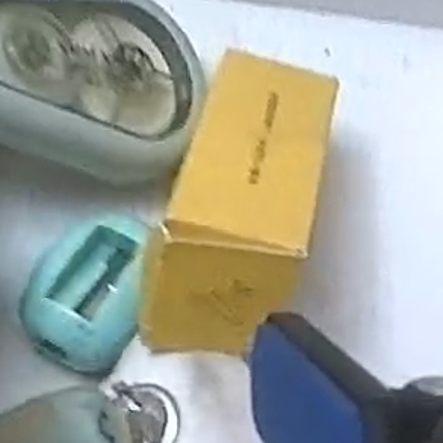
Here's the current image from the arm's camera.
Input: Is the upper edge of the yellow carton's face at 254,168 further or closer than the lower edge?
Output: Further
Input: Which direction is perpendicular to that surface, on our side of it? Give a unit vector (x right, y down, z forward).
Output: x=0.27, y=-0.69, z=-0.67
